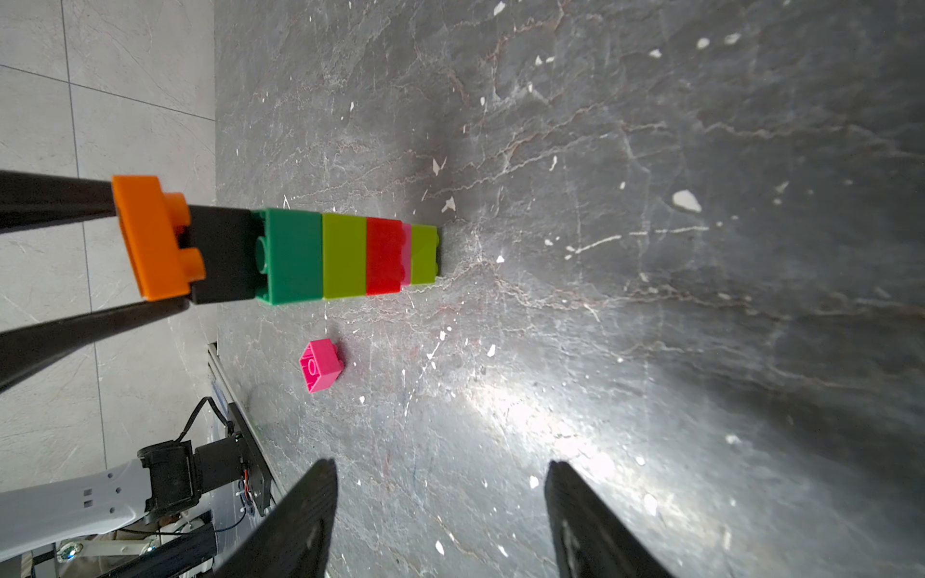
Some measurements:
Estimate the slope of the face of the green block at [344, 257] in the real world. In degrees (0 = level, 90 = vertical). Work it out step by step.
Normal (right, down, forward): [0.79, 0.12, -0.60]
Up: [-0.66, 0.06, -0.75]
Result: 86 deg.
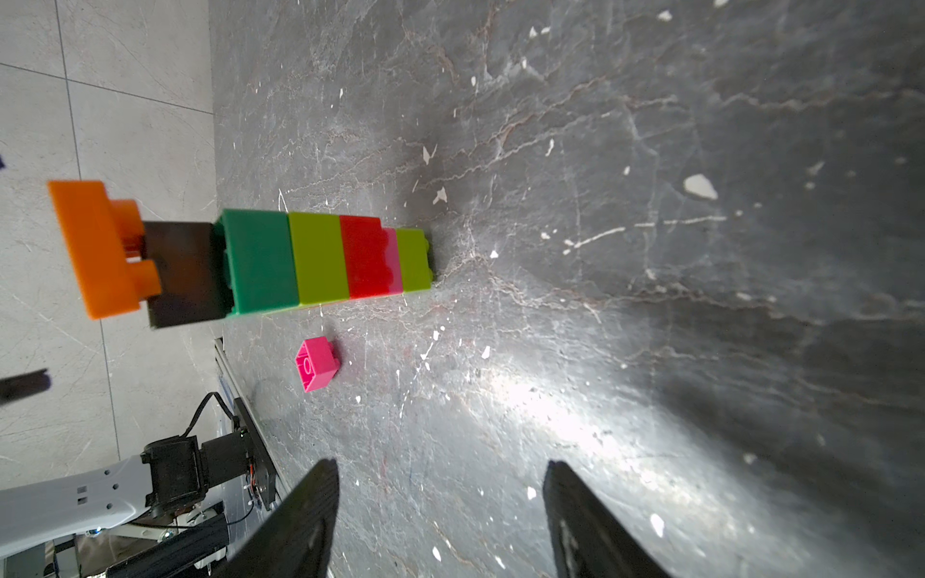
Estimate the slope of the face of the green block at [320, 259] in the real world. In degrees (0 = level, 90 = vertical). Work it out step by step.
Normal (right, down, forward): [0.79, -0.08, -0.61]
Up: [-0.68, 0.09, -0.73]
Result: 84 deg.
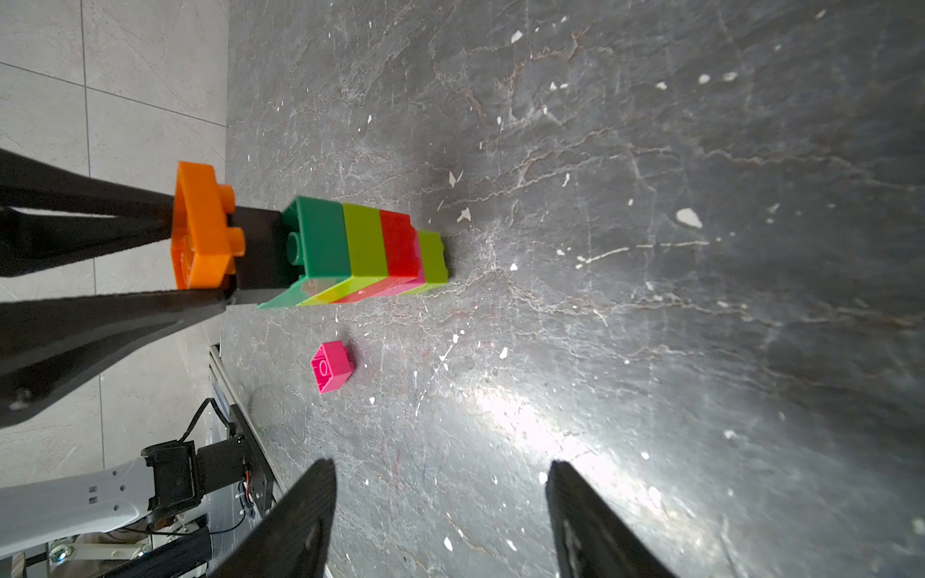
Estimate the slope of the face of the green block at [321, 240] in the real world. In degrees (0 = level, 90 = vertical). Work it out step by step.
Normal (right, down, forward): [0.70, -0.21, -0.69]
Up: [-0.66, 0.03, -0.75]
Result: 87 deg.
